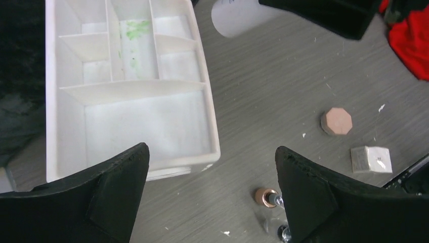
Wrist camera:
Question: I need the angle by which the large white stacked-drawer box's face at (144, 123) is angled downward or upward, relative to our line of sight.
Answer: 15° up

